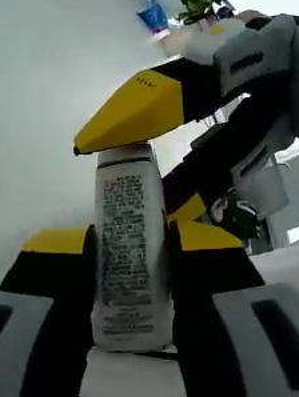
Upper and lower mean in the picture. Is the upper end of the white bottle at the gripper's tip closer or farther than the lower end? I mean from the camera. farther
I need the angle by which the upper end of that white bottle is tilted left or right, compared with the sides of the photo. 0°
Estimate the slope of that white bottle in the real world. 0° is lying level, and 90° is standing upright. 0°
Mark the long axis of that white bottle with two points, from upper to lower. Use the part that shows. (130,143) and (129,351)
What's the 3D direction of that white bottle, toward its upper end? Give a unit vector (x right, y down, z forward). (-0.04, -0.92, 0.39)
